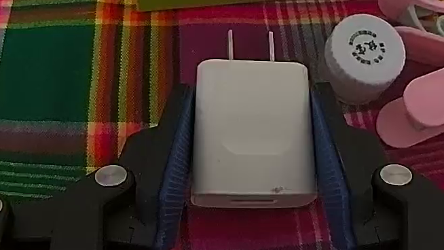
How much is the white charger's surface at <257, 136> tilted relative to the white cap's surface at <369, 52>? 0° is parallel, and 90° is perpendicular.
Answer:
5 degrees.
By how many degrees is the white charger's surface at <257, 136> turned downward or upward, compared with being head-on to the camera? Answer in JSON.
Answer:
{"direction": "up", "degrees": 15}
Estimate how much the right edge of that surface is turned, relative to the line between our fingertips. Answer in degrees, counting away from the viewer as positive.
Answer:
2
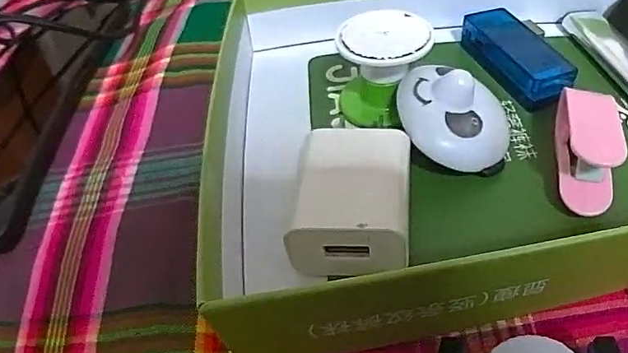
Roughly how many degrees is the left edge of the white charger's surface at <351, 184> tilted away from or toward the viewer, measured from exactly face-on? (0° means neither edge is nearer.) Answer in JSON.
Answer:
{"direction": "away", "degrees": 5}
